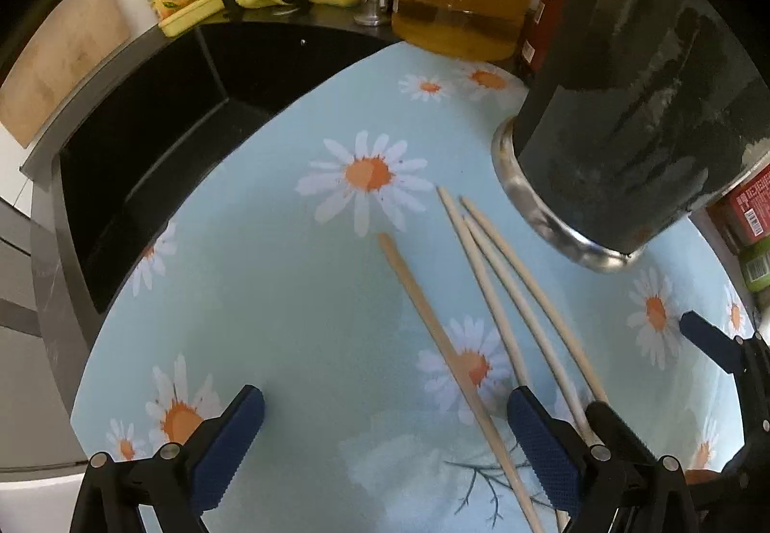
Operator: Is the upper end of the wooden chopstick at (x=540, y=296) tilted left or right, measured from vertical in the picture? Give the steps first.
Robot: Ends: upper (x=461, y=196); lower (x=605, y=404)
Result: left
